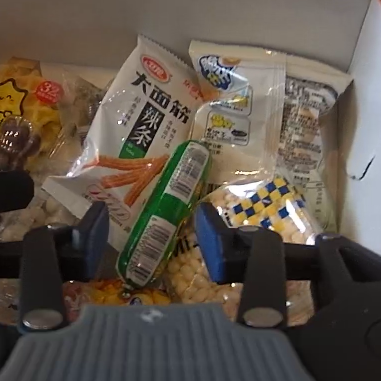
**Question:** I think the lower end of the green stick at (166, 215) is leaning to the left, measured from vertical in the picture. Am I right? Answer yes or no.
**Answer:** Yes.

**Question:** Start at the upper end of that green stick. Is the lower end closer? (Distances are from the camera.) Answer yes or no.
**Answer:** Yes.

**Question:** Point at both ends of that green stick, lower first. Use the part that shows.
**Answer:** (129, 285) and (202, 143)

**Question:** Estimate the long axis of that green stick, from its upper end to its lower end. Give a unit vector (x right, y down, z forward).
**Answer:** (-0.39, 0.82, -0.41)

